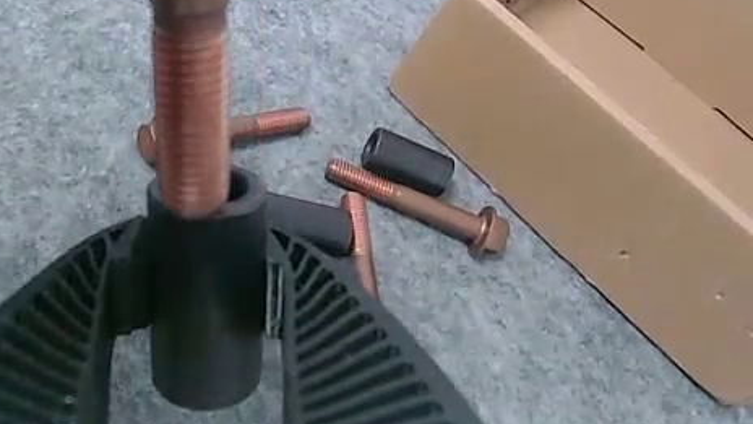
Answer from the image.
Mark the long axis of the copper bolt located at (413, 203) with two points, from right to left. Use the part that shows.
(507, 242) and (326, 167)
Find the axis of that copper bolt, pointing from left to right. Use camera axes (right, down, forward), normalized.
x=0.91, y=0.37, z=0.20
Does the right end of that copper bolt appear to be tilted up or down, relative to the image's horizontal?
Down
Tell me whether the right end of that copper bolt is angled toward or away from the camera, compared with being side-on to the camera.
Away
